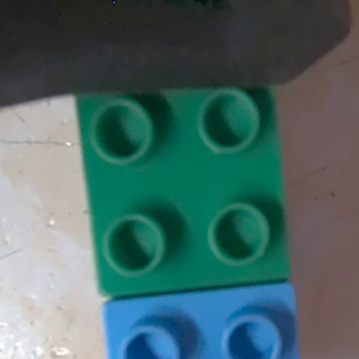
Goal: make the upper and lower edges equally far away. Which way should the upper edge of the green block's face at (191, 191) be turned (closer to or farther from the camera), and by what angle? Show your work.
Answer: Normal (right, down, forward): [-0.12, -0.02, -0.99]
Result: 0 degrees.
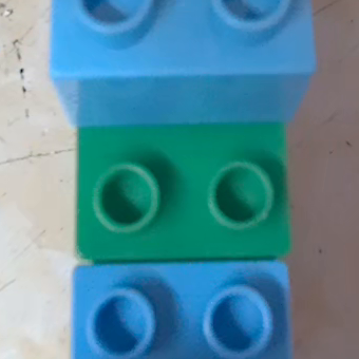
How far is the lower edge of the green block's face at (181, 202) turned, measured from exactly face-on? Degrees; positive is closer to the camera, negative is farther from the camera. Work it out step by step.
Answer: Normal (right, down, forward): [-0.03, -0.09, -1.00]
Result: 4
